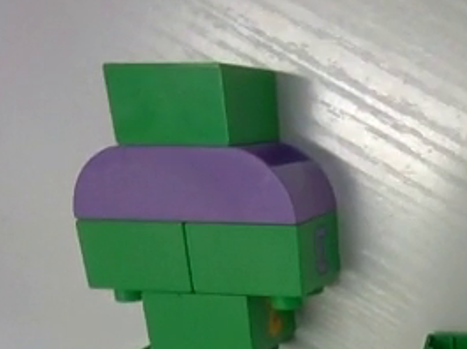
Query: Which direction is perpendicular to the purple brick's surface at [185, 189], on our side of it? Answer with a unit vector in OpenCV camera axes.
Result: (-0.44, 0.11, -0.89)
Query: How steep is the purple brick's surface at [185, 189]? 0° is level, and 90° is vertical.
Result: 1°.
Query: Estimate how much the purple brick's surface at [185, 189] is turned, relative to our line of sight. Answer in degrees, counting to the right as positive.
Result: -29
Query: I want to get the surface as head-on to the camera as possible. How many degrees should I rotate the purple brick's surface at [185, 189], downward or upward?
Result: Turn it 9° upward.
